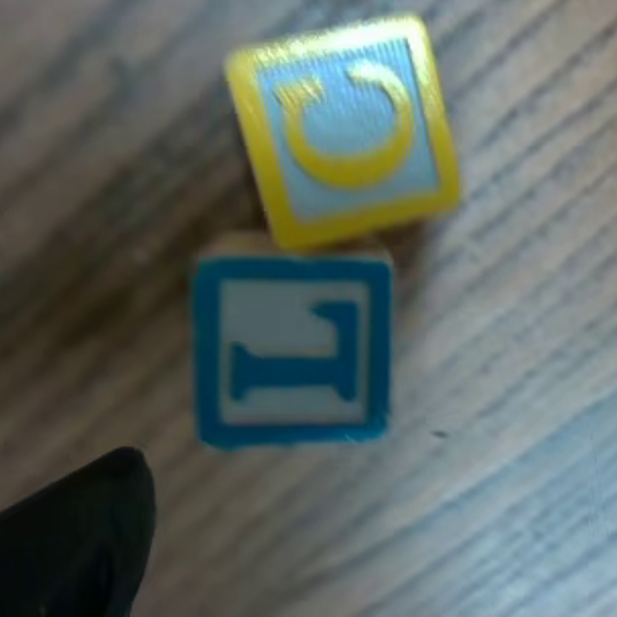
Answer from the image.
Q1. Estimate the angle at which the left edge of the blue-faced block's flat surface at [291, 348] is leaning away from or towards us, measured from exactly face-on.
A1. 3 deg away

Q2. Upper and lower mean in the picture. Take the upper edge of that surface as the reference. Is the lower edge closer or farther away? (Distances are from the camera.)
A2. Farther away

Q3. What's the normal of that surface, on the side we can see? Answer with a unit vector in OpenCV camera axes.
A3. [-0.03, 0.24, -0.97]

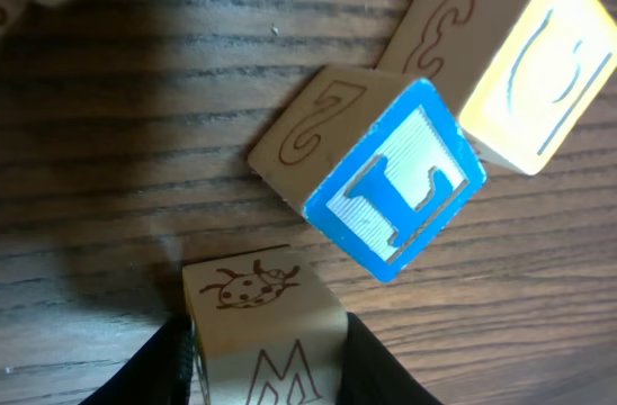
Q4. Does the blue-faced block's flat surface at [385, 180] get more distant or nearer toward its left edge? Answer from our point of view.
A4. Nearer

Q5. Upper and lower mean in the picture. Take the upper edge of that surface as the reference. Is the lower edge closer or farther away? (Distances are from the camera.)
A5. Farther away

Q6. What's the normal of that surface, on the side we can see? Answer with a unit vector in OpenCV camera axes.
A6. [0.42, 0.39, -0.82]

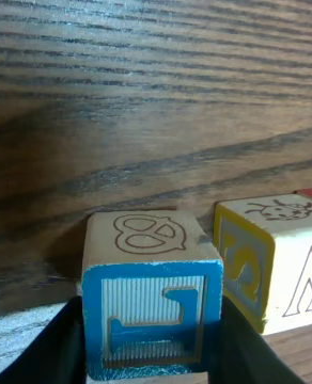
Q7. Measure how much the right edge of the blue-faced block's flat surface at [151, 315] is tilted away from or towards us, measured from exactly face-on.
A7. 8 deg away

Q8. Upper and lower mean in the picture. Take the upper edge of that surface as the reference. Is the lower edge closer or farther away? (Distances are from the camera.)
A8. Farther away

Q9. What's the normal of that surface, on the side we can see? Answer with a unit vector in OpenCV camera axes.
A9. [0.13, 0.21, -0.97]

